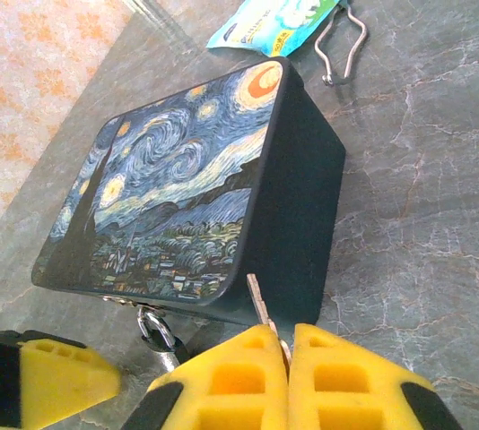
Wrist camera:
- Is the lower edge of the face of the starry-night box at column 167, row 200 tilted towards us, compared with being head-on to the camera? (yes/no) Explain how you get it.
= Normal (right, down, forward): (-0.62, -0.41, -0.67)
Result: yes
